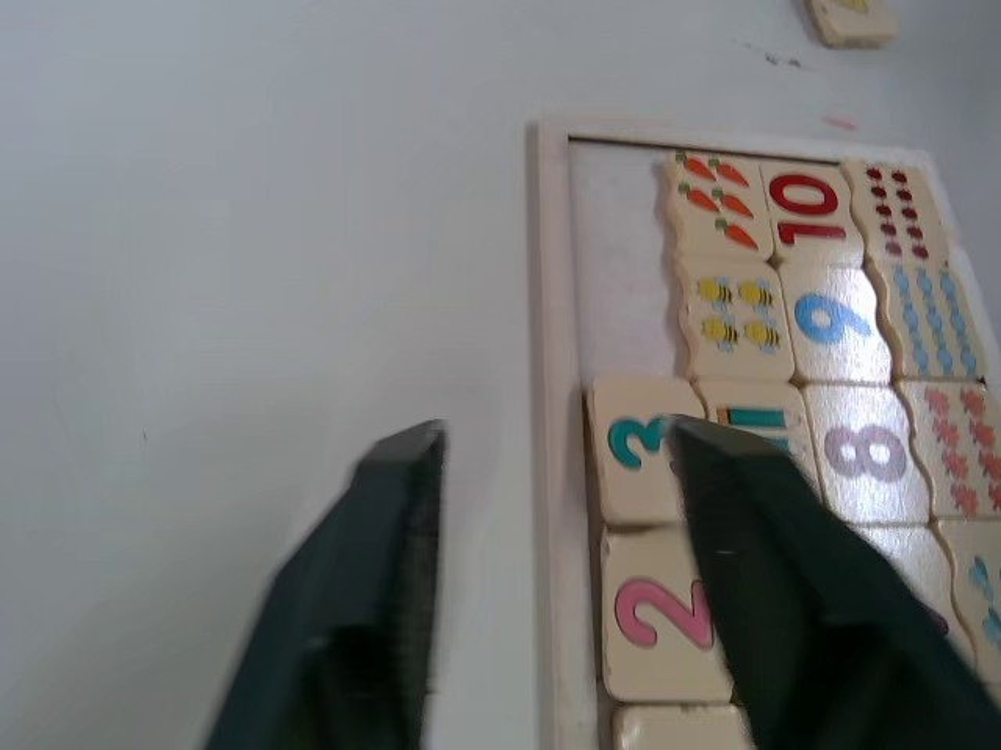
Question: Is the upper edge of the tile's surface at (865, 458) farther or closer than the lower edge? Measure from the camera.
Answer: farther

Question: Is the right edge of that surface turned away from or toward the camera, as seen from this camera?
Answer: away

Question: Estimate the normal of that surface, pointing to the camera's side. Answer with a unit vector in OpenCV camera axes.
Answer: (0.13, -0.37, -0.92)

